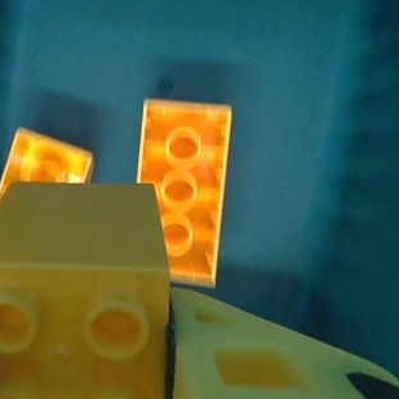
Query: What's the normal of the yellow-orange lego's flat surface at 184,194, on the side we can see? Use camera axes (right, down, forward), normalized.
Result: [0.05, 0.13, -0.99]
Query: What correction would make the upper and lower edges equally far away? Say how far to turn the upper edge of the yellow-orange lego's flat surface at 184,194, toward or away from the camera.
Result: turn it away from the camera by 7°
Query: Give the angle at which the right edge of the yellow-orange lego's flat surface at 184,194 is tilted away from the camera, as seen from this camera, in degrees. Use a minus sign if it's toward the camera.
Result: 1
